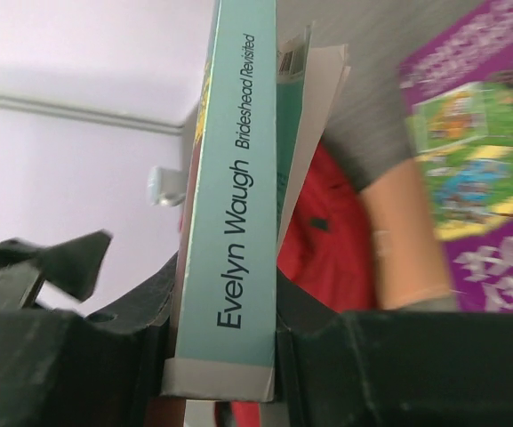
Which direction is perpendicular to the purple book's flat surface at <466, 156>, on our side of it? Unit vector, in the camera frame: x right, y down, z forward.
x=-0.81, y=-0.10, z=-0.58
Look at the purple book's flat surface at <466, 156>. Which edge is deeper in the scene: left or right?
The left edge
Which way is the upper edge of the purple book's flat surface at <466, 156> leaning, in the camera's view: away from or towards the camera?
Away from the camera
